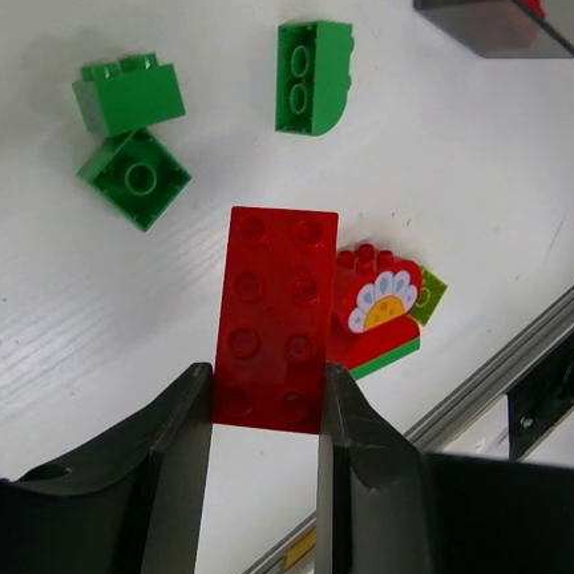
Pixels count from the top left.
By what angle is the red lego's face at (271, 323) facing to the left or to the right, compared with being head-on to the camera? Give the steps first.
Normal (right, down, forward): x=-0.04, y=-0.22, z=-0.97
Result: 4 degrees left
